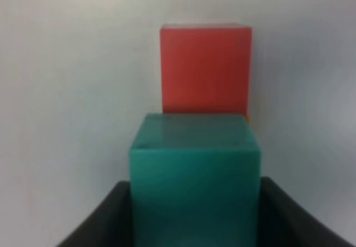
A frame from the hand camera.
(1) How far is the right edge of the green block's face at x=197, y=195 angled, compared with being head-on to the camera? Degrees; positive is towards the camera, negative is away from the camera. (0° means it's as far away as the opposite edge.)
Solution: -4
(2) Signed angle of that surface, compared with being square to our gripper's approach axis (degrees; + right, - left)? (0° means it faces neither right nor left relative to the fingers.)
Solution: -1
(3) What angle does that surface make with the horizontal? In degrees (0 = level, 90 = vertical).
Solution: 8 deg.
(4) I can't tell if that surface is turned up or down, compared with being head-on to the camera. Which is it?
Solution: Down.
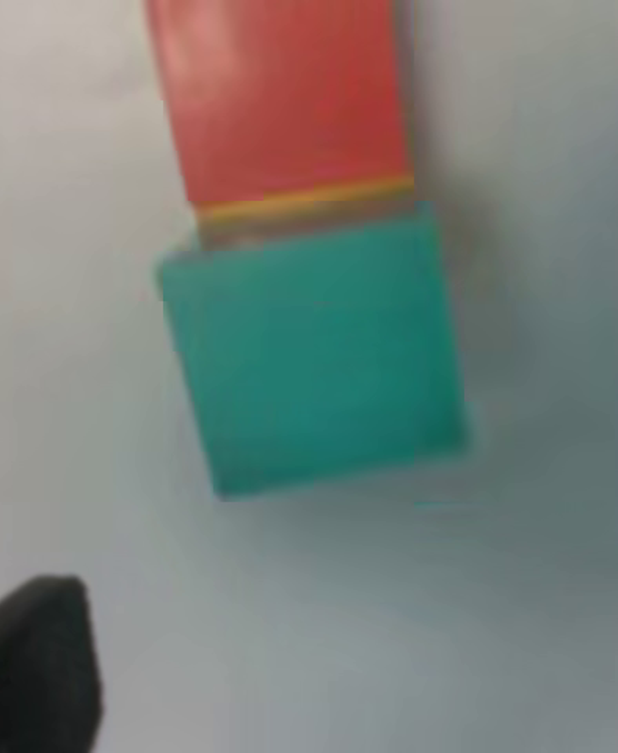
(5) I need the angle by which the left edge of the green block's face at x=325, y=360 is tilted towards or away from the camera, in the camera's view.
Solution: 0 deg.
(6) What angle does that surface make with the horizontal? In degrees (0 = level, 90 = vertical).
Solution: 3 deg.
